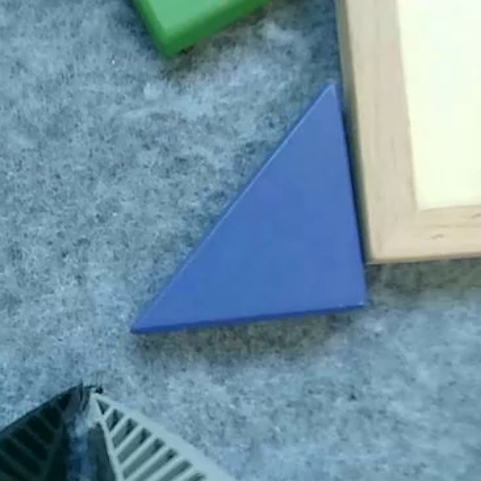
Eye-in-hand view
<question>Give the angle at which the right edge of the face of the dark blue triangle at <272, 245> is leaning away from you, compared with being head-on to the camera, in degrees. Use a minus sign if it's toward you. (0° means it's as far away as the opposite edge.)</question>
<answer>6</answer>
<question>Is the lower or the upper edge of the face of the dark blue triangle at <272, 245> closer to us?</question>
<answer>Lower.</answer>
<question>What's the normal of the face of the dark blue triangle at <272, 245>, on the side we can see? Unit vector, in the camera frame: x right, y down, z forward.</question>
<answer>[0.05, -0.19, -0.98]</answer>
